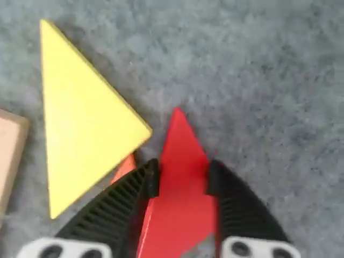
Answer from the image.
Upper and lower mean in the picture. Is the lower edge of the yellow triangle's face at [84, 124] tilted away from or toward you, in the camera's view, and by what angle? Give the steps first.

Normal (right, down, forward): [0.06, 0.25, -0.97]
Result: away from me by 14 degrees

